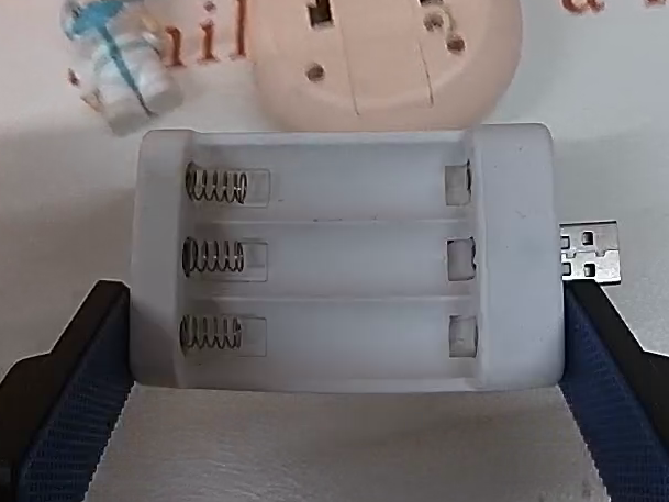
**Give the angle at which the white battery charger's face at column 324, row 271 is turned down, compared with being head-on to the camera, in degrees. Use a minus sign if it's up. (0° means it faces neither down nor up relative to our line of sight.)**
-6

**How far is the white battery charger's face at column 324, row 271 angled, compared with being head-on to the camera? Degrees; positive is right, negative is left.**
-3

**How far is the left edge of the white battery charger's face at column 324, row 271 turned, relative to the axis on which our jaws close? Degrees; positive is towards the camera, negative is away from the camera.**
-1

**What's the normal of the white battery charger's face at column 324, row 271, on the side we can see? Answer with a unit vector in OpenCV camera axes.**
(-0.04, -0.14, -0.99)

